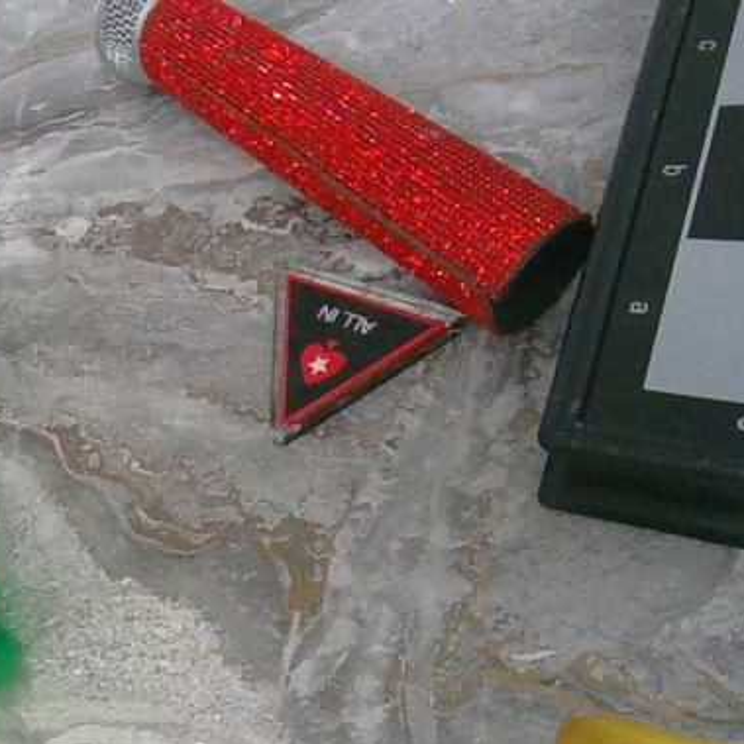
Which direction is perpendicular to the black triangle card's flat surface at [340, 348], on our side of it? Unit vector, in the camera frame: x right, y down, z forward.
(-0.19, -0.47, -0.86)
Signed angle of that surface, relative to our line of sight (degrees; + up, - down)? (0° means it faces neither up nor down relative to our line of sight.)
31
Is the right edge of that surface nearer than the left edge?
yes
